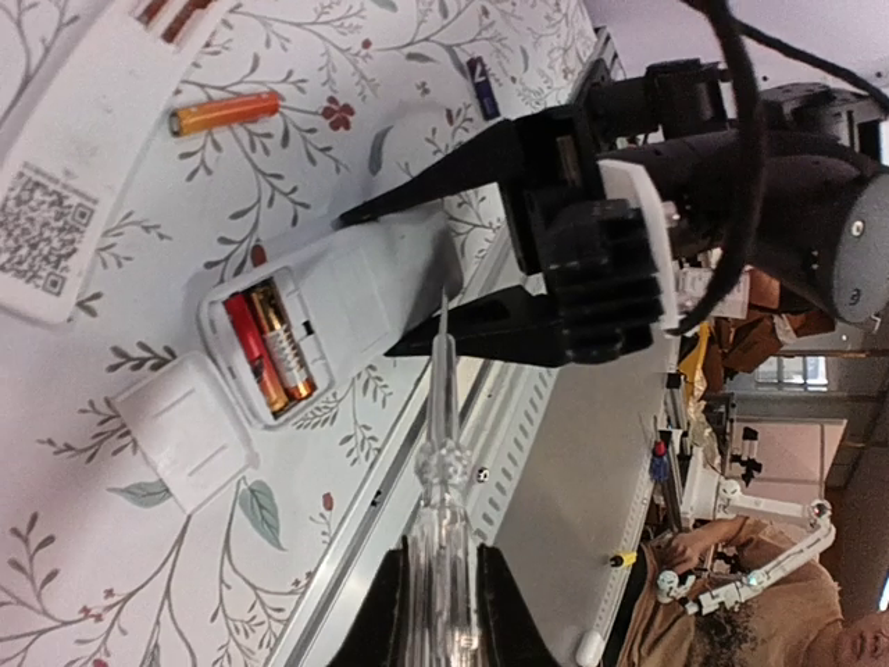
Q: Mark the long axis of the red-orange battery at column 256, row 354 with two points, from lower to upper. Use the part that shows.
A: column 282, row 411 and column 232, row 296
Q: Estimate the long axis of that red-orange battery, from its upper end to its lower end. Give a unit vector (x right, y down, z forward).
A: (0.30, 0.91, 0.28)
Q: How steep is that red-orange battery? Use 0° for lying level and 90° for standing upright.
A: 4 deg
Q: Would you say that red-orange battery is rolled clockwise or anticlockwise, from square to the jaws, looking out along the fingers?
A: anticlockwise
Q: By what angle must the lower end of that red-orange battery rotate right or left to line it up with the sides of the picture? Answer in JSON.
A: {"turn": "left", "degrees": 23}
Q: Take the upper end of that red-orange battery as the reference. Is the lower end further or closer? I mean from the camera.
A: further
